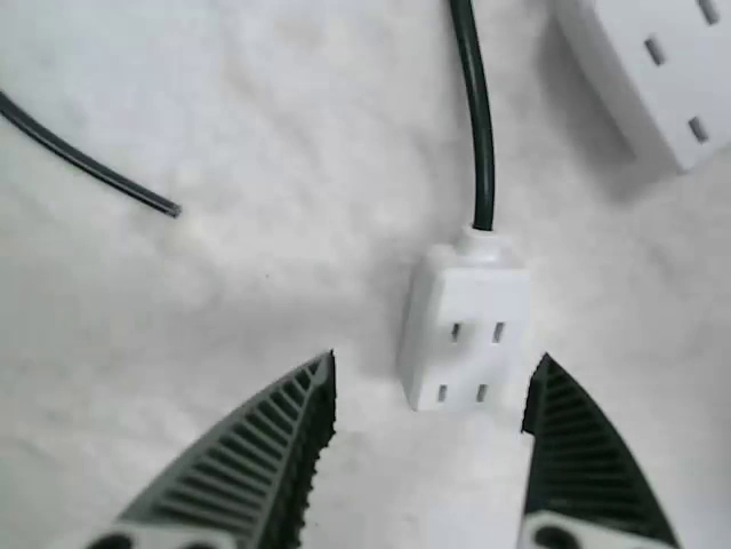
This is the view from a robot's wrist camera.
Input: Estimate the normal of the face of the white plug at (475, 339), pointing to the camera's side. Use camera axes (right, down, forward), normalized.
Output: x=0.05, y=0.48, z=-0.88
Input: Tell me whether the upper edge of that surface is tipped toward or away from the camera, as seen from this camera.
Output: toward the camera
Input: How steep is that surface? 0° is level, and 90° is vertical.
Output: 4°
